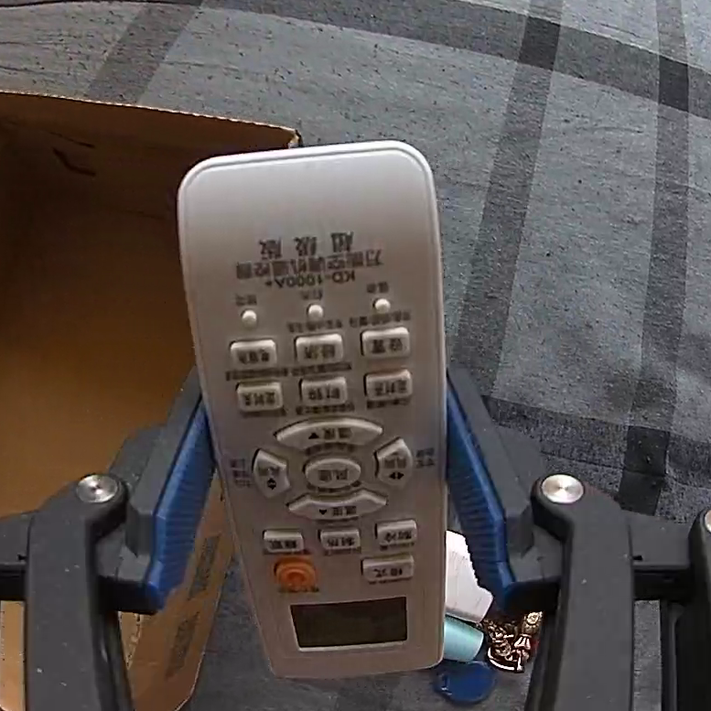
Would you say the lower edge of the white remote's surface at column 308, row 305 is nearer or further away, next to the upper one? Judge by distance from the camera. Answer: further away
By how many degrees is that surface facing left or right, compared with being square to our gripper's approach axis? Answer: left by 3°
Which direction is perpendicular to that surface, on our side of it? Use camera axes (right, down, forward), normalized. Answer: x=0.00, y=0.24, z=-0.97
